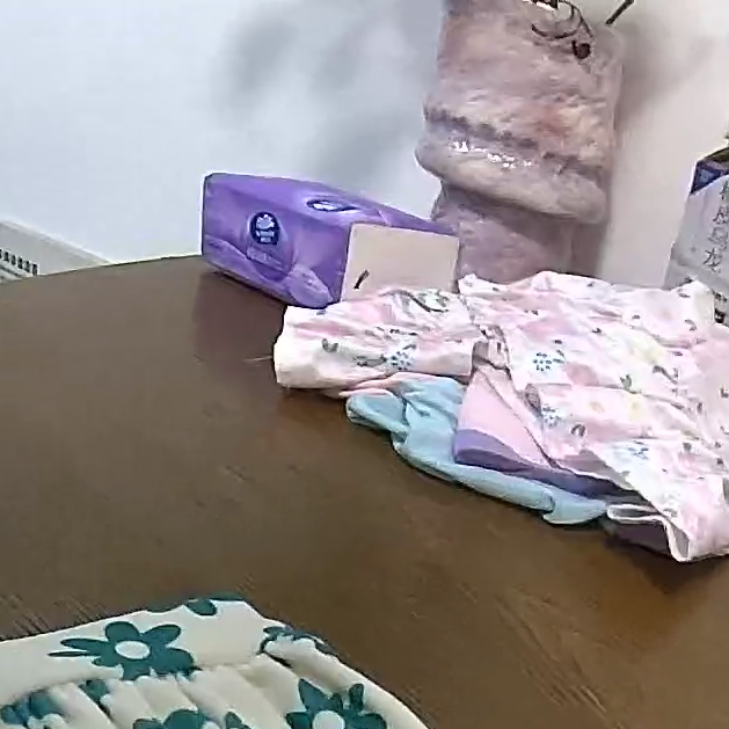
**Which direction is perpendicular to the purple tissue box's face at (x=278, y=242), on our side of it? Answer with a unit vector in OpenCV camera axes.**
x=-0.69, y=0.09, z=-0.72

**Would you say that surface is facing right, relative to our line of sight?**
No

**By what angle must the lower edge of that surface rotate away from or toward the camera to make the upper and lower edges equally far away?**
Turn it toward the camera by 2°

